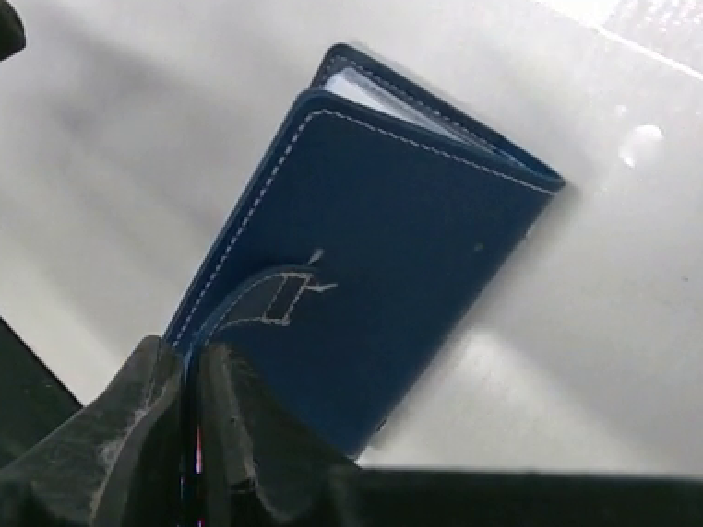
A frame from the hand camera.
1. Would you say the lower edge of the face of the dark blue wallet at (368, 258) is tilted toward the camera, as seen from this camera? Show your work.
Normal (right, down, forward): (0.50, 0.55, -0.67)
Result: no
